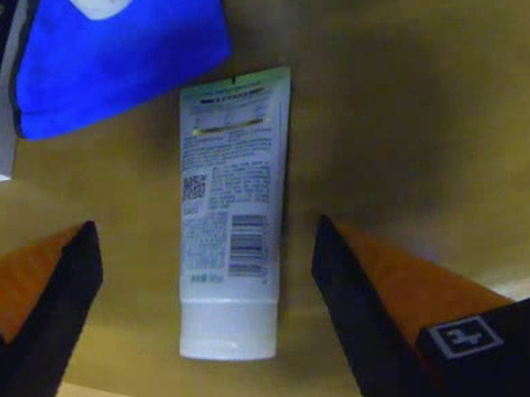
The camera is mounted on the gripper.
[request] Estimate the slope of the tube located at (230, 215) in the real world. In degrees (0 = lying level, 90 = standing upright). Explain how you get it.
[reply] Ends: lower (225, 361); upper (233, 66)
Axis, upper to lower (right, down, forward): [0.01, 0.99, -0.15]
Up: [-0.26, -0.13, -0.96]
Result: 1°
